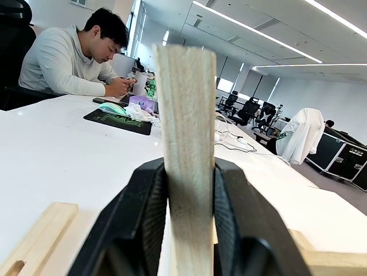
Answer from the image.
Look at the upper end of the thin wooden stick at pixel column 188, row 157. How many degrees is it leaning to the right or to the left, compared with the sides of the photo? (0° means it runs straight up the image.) Left by 3°
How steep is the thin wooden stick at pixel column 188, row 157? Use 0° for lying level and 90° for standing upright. 67°
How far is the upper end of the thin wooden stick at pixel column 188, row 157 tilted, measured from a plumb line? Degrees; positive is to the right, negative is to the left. -23
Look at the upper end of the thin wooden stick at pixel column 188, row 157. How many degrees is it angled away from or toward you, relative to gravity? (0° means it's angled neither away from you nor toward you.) Away by 3°
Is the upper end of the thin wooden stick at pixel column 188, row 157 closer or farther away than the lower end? Closer
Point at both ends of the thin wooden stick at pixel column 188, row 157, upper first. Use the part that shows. column 182, row 44 and column 195, row 275
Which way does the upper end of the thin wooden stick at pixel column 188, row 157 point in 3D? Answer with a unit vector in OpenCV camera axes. (-0.06, -0.98, -0.19)
